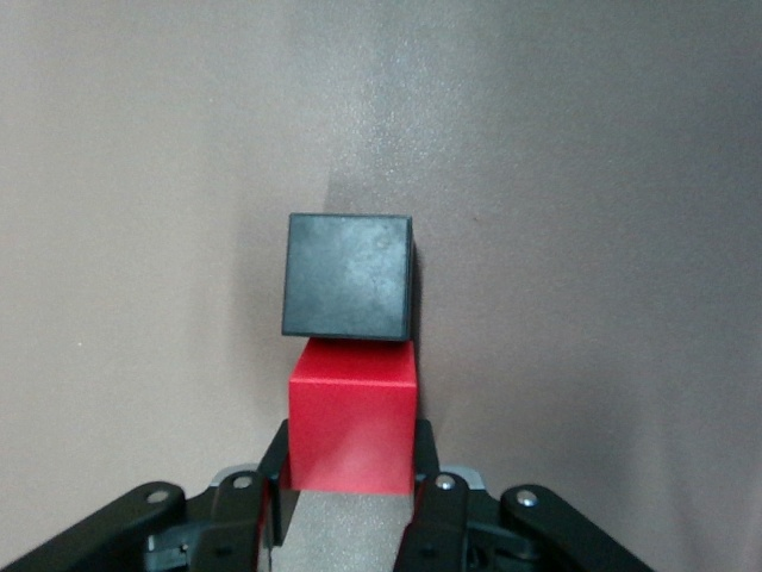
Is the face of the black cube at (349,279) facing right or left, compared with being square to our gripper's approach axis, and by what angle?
6 degrees left
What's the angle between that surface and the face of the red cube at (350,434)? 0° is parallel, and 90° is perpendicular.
15 degrees
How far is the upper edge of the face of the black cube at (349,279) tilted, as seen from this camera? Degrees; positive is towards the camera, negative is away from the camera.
-3
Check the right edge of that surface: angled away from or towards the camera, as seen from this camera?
Towards
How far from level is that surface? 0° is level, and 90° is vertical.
3 degrees
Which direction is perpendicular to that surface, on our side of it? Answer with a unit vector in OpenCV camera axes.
[-0.11, -0.04, -0.99]
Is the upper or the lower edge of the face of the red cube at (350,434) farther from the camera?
Lower
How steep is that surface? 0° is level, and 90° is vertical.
13 degrees
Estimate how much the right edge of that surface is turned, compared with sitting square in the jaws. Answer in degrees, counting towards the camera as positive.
1
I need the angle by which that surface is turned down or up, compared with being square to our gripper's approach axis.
8 degrees down
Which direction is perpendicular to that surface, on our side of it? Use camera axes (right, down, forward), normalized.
[-0.03, 0.21, -0.98]
